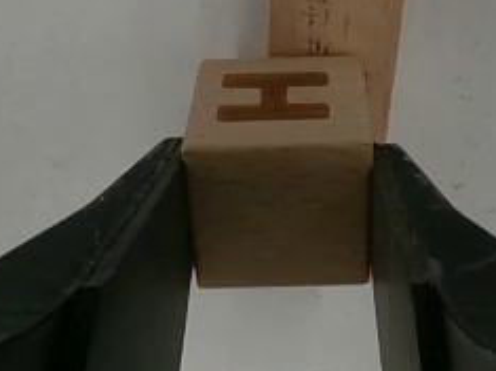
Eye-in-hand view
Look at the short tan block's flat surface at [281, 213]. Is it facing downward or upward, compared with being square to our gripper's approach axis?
up
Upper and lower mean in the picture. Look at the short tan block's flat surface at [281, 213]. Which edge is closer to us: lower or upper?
upper
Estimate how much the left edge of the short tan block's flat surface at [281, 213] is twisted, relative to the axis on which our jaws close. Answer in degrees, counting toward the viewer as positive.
-1
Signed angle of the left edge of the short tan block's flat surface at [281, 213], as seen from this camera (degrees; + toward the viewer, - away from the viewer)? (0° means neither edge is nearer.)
-3
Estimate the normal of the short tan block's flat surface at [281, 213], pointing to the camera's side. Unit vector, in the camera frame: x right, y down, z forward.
(-0.08, 0.59, -0.81)
